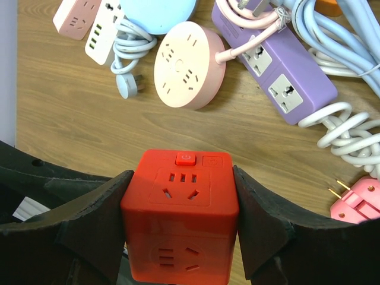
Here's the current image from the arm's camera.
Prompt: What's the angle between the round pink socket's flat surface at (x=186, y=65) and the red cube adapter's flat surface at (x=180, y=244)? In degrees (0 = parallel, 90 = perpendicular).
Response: 47 degrees.

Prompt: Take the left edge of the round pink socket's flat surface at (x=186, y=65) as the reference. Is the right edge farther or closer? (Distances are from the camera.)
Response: Closer.

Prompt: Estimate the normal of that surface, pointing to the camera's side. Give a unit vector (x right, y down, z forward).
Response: [-0.73, 0.02, -0.69]

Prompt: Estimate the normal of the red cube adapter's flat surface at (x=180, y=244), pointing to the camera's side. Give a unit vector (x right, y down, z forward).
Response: [-0.08, 0.44, -0.89]

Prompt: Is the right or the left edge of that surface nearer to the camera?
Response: Right.

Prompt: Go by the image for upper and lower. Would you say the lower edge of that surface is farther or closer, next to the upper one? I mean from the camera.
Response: Farther.

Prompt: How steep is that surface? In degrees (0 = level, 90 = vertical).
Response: 28 degrees.

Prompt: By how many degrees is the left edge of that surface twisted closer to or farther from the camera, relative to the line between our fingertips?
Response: 4 degrees farther.

